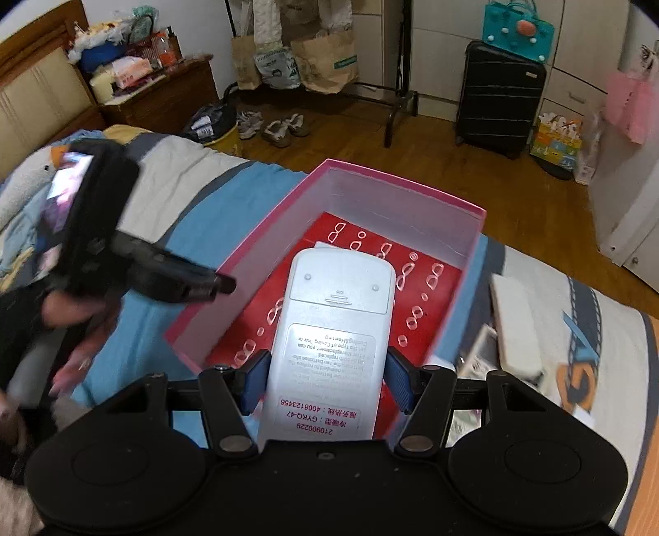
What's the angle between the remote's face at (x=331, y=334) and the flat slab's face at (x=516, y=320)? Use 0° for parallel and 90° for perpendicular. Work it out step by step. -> Normal (right, down, forward): x=-0.02, y=-0.38, z=-0.92
Other normal: x=0.02, y=-0.71, z=-0.70
Result: 23°.
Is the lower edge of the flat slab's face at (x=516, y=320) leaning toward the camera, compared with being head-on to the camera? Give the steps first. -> Normal (right, down, forward): x=0.02, y=-0.71, z=-0.70
Result: Yes.
